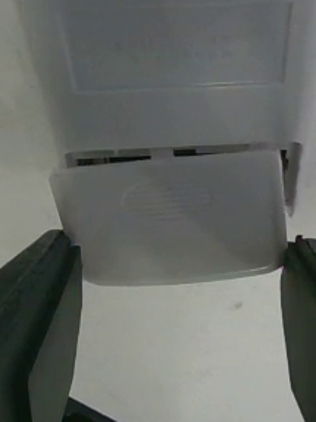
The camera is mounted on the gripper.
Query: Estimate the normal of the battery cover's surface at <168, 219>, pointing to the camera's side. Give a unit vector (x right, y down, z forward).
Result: (-0.06, 0.41, -0.91)
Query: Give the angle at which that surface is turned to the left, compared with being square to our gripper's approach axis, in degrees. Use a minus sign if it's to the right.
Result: 1
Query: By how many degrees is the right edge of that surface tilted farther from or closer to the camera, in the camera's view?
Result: Closer to the camera by 3 deg
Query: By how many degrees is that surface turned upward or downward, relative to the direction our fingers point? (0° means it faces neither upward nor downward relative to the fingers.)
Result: Upward by 30 deg
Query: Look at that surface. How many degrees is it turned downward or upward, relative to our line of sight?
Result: Downward by 25 deg
